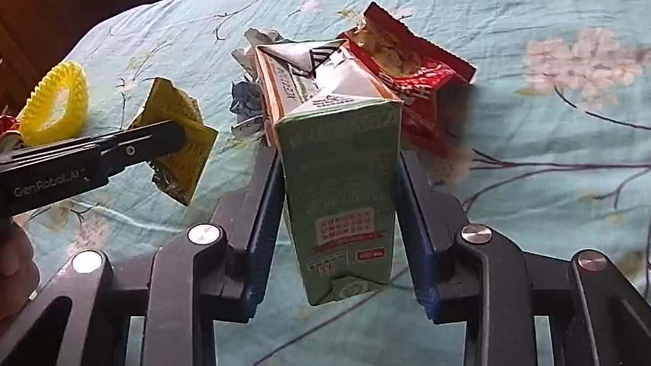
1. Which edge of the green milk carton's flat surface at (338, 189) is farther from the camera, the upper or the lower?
lower
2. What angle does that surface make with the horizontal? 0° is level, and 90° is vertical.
75 degrees
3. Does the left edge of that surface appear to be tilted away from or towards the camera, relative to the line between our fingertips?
towards
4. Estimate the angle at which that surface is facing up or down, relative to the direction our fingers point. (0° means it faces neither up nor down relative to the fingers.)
down by 3 degrees
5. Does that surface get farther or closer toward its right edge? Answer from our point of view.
farther
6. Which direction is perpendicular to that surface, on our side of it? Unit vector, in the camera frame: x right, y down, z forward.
x=0.15, y=0.58, z=-0.80
